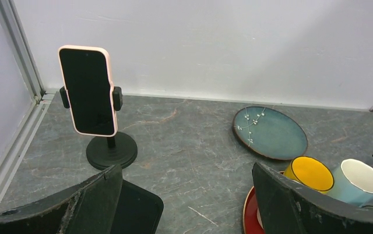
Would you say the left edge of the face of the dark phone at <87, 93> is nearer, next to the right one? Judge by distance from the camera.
No.
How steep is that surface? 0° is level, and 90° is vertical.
80 degrees.
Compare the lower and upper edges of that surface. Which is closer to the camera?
Upper.
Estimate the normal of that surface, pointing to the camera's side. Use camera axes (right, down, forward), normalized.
(-0.09, 0.48, -0.87)
